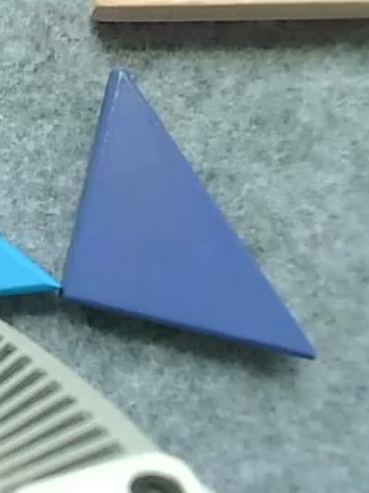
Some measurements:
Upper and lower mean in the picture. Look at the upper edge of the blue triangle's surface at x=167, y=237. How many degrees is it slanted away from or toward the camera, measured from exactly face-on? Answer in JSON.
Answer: {"direction": "away", "degrees": 1}
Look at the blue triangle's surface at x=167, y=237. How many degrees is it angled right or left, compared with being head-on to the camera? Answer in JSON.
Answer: {"direction": "right", "degrees": 13}
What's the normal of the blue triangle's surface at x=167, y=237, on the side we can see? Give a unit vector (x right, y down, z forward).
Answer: [0.25, -0.01, -0.97]
